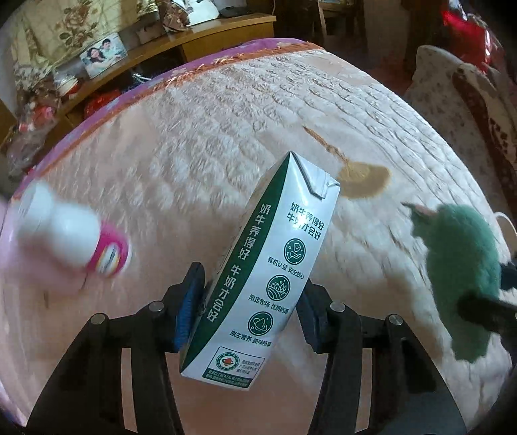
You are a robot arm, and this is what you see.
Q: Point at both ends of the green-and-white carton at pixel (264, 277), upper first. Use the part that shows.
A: (311, 159) and (207, 388)
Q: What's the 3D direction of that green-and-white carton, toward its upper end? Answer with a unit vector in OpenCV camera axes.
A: [0.40, -0.88, 0.27]
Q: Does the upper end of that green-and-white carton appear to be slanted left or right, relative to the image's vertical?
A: right
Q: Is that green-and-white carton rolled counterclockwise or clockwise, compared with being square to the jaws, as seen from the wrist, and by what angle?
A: 28 deg clockwise
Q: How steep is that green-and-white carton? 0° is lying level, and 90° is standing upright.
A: 5 deg
